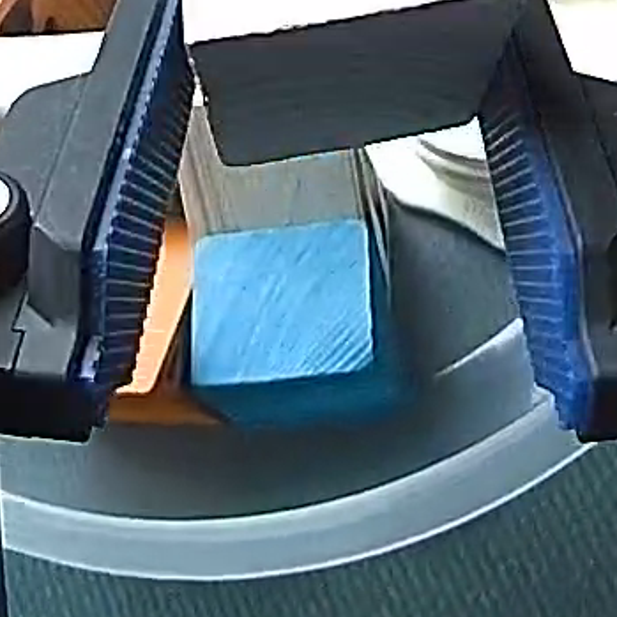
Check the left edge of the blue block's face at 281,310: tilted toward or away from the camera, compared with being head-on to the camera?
away

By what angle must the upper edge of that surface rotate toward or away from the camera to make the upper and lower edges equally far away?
turn it toward the camera by 19°

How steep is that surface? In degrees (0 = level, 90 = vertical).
2°

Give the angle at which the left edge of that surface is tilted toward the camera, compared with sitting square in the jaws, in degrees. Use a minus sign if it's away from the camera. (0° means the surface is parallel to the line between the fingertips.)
-13

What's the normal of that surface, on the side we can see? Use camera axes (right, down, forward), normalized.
[-0.24, -0.31, -0.92]

